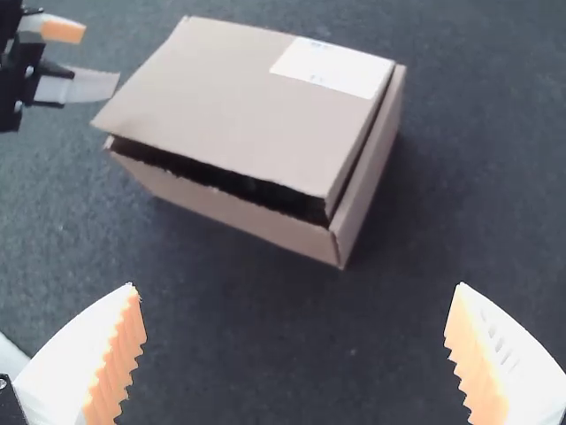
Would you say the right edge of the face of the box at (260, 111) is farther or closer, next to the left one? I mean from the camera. closer
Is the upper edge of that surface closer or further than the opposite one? further
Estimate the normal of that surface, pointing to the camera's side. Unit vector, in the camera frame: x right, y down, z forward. [-0.10, -0.48, -0.87]
